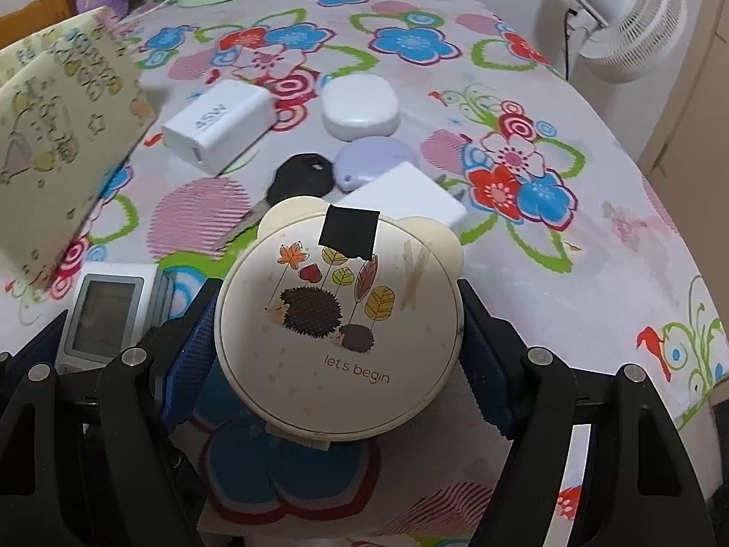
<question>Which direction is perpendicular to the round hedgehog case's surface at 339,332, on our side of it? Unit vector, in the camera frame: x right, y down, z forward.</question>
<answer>(-0.02, -0.44, -0.90)</answer>
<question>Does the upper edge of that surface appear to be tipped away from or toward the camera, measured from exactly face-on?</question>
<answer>Away</answer>
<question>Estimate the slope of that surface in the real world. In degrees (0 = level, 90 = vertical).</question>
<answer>3°</answer>
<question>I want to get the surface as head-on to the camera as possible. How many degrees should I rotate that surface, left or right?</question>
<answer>Turn it 5° right</answer>
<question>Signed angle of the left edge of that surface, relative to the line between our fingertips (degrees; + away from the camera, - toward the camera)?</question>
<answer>5</answer>
